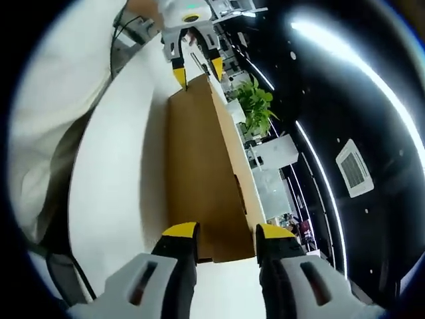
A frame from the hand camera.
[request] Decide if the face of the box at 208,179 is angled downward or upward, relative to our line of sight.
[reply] Upward.
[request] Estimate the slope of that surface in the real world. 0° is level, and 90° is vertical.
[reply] 88°.
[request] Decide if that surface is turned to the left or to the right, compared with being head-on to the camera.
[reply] To the left.
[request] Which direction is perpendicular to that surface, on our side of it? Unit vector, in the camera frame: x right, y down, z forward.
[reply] x=-0.49, y=-0.36, z=-0.80
